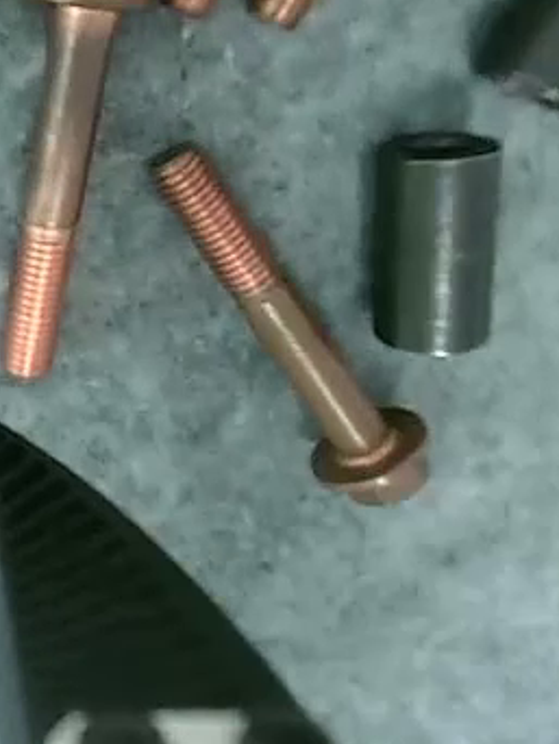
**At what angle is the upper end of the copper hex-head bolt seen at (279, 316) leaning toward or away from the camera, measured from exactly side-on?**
26 deg toward the camera

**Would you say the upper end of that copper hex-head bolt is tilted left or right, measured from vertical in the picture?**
Left

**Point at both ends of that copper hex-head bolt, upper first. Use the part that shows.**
(168, 150) and (401, 499)

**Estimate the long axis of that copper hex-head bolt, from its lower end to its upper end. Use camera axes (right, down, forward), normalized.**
[-0.46, -0.75, -0.47]

